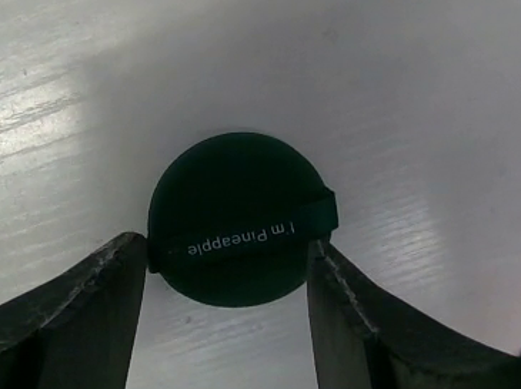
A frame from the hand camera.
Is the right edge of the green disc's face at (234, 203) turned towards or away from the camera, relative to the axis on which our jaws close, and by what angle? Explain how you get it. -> Normal (right, down, forward): [0.09, 0.03, -1.00]
Line between the fingertips: [1.00, 0.01, 0.02]
Result: away from the camera by 4 deg
